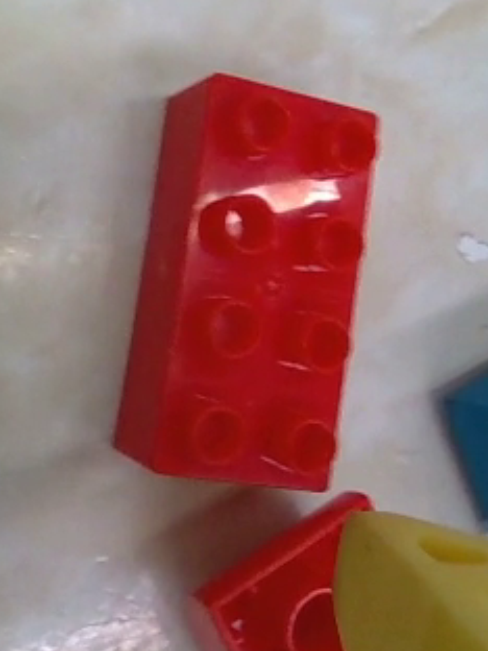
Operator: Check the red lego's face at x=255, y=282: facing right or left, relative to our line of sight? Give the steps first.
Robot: Normal (right, down, forward): (0.42, 0.03, -0.91)
Result: right
